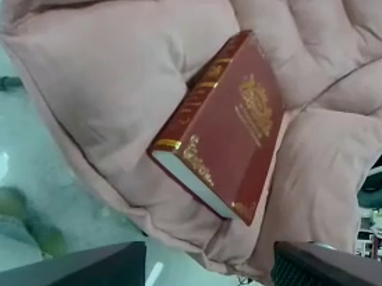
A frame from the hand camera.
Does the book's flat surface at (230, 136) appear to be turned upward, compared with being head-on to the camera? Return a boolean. true
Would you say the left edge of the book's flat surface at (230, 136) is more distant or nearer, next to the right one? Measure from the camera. nearer
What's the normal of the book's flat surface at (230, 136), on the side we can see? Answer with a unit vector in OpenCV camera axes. (0.67, -0.08, -0.74)
